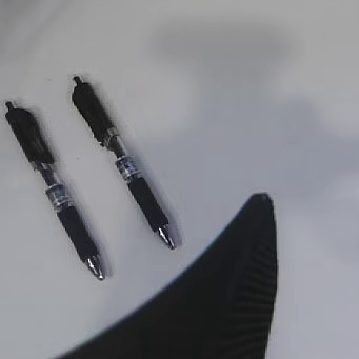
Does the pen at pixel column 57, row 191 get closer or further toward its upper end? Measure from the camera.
further
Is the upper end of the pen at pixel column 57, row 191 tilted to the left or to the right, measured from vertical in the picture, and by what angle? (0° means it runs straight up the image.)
26 degrees left
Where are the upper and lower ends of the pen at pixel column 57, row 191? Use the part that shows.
column 12, row 100 and column 101, row 280
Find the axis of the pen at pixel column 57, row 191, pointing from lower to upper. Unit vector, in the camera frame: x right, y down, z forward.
(-0.47, -0.83, 0.30)
